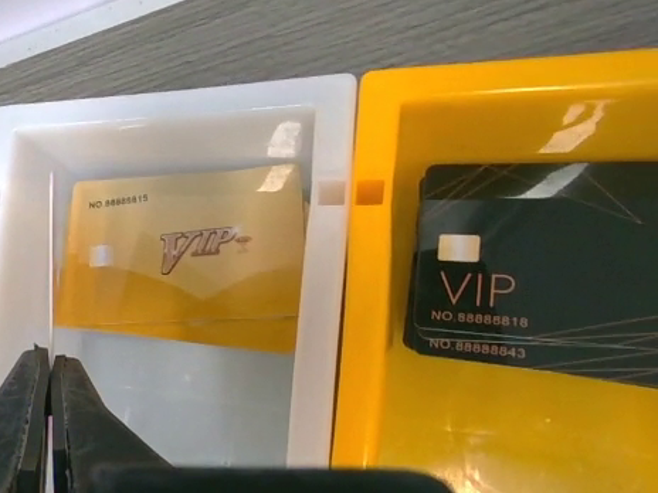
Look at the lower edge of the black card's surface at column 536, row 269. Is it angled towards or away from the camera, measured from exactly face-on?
towards

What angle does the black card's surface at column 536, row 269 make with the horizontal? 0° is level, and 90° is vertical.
2 deg

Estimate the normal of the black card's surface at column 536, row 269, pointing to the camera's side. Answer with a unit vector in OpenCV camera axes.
(-0.05, -0.20, -0.98)

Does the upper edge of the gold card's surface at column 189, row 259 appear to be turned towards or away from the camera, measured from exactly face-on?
away

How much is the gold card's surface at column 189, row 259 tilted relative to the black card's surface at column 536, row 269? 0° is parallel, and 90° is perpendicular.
1 deg

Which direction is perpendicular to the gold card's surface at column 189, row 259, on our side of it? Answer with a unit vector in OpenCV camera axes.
(-0.06, -0.18, -0.98)

